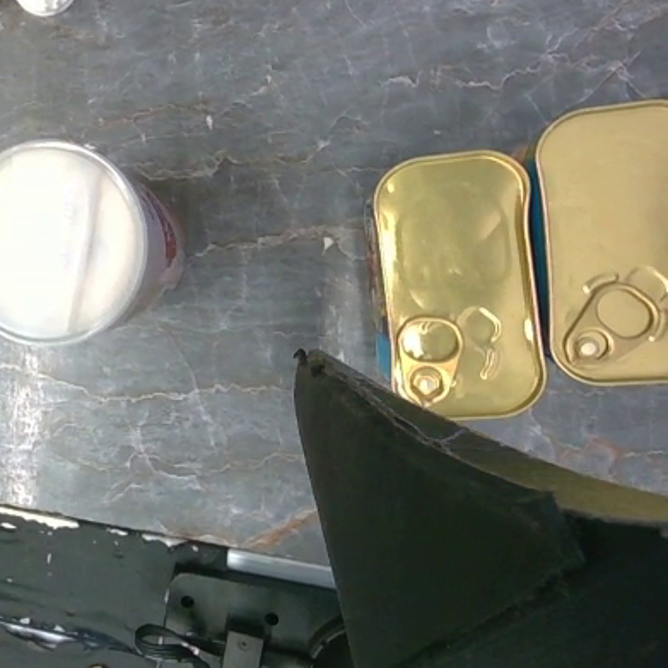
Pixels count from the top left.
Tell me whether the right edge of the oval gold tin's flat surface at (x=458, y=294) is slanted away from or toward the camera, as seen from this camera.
Away

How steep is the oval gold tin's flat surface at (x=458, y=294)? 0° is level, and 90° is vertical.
0 degrees

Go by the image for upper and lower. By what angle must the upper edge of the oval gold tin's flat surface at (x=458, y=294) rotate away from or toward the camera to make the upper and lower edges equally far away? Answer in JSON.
{"turn": "away", "degrees": 3}

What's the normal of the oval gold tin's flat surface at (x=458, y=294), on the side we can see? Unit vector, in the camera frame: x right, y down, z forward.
(0.09, 0.10, -0.99)

